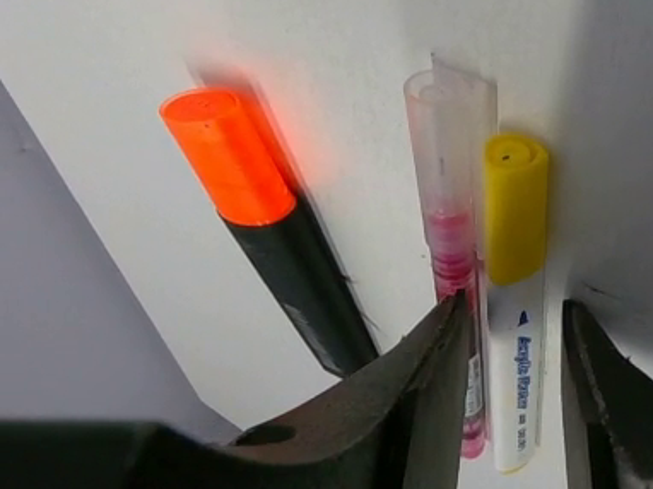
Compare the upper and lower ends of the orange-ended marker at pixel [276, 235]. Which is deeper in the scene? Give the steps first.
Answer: Ends: upper [190, 89]; lower [355, 369]
Axis, lower to upper (right, down, forward): (-0.38, -0.73, -0.56)
Result: The lower end.
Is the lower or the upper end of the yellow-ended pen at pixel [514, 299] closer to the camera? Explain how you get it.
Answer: Ends: upper [514, 134]; lower [514, 471]
Axis, lower to upper (right, down, forward): (-0.19, -0.70, -0.69)
Result: The upper end.
